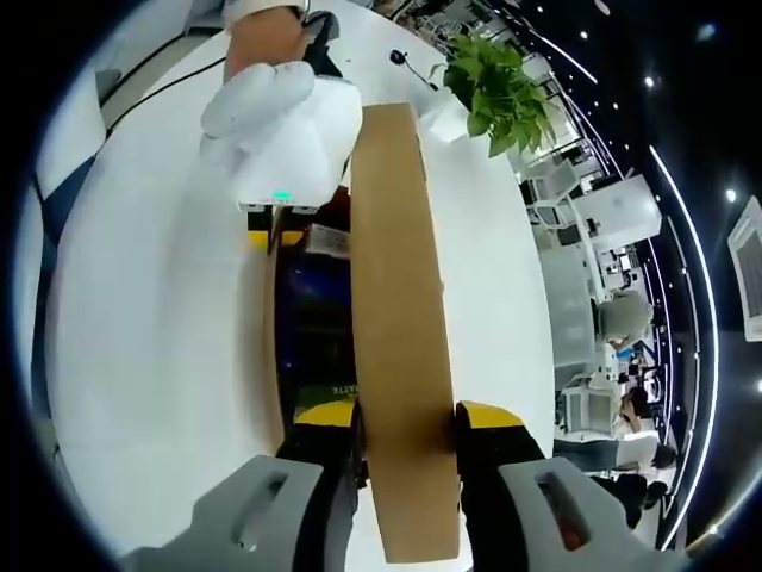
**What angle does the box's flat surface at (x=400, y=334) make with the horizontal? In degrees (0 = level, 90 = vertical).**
40°

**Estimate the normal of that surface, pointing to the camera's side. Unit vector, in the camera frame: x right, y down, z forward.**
(-0.10, -0.21, -0.97)

